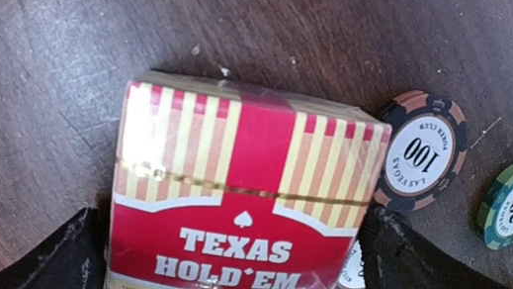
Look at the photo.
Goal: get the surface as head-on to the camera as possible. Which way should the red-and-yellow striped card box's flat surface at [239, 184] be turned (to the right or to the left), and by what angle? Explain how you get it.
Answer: Normal (right, down, forward): (0.12, 0.30, -0.95)
Result: Turn it 4 degrees left.
